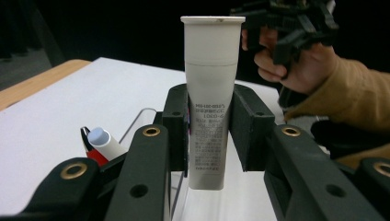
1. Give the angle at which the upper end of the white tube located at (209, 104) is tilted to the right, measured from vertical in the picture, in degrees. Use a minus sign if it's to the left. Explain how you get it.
Ends: upper (213, 16); lower (206, 190)
Result: 2
